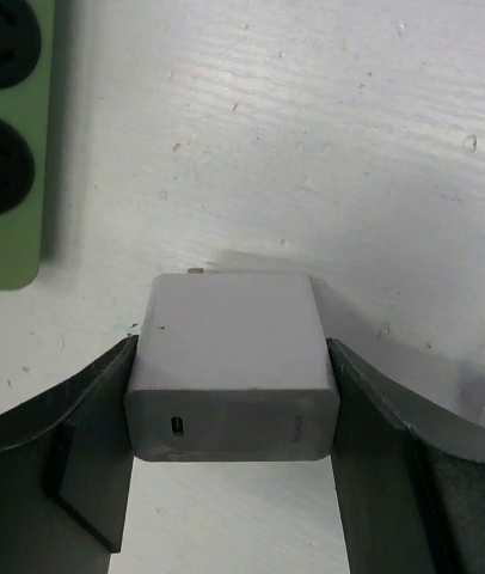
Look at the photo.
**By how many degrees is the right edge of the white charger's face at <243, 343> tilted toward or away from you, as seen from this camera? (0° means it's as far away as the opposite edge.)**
away by 2°

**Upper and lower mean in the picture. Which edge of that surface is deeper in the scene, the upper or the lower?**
upper

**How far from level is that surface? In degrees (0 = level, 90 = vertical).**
70°

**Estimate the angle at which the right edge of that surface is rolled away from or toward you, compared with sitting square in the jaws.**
away by 1°

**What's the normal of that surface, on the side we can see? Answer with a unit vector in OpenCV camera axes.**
(0.02, -0.83, -0.56)

